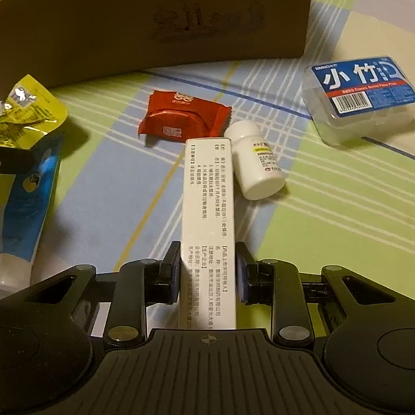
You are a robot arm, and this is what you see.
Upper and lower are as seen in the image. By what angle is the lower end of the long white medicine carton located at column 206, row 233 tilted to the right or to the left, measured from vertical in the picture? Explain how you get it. Ends: lower column 205, row 329; upper column 208, row 137
Result: 1° to the left
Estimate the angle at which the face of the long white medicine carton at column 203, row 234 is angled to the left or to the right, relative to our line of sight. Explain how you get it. Normal (right, down, forward): [-0.06, -0.35, -0.94]
Result: 4° to the left
